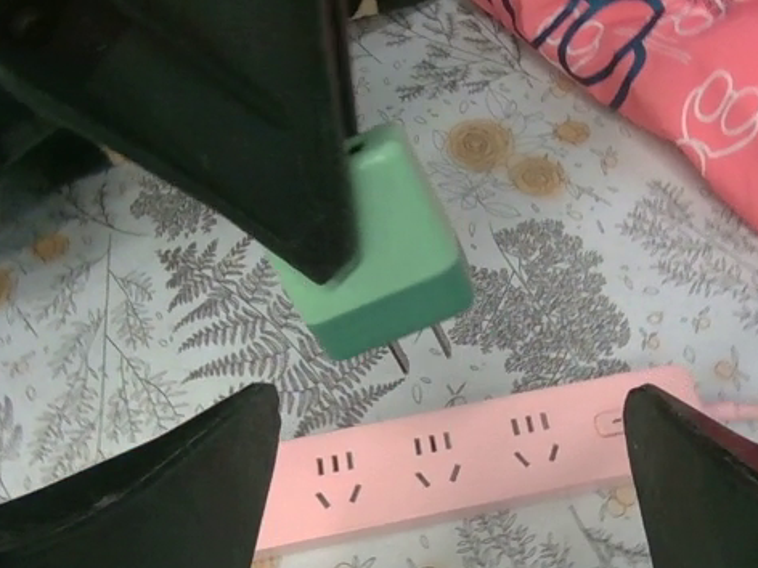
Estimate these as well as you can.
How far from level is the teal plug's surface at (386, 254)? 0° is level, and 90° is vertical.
49°
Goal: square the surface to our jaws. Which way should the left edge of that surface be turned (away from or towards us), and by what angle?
turn it away from us by 5°
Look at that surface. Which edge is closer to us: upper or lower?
the upper edge
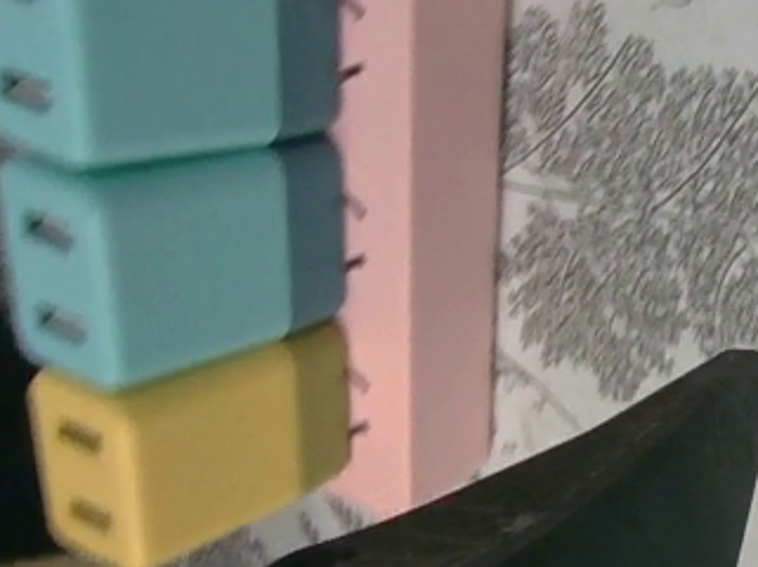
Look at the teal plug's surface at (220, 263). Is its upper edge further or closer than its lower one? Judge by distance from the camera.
closer
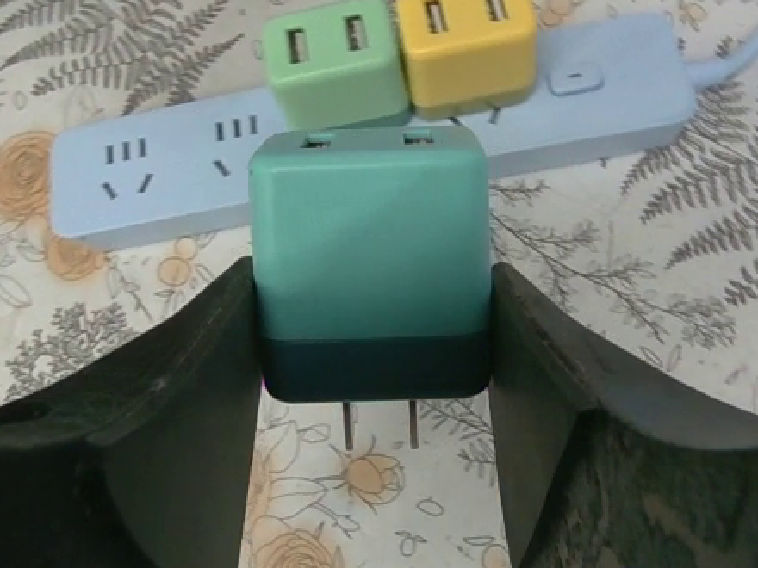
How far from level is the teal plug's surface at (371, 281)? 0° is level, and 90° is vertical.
35°
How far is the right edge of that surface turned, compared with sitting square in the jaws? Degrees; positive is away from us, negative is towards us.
0
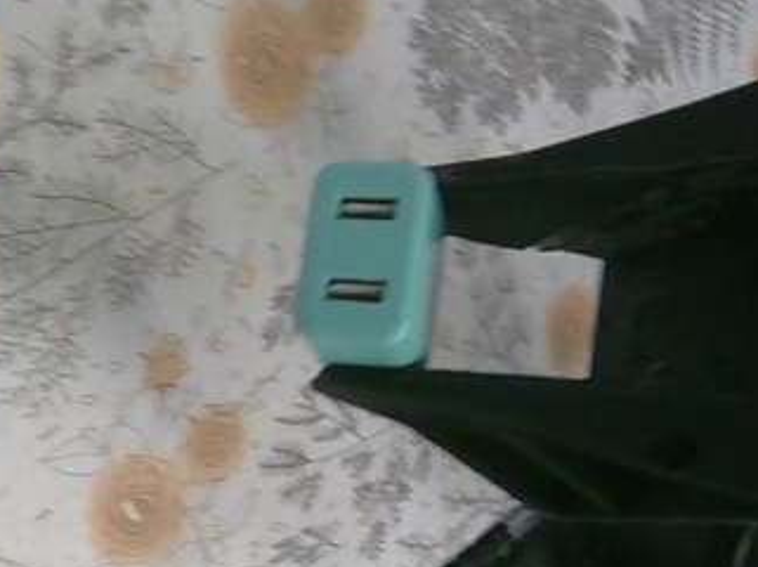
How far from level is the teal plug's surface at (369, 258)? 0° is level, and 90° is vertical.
55°
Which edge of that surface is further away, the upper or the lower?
the upper edge
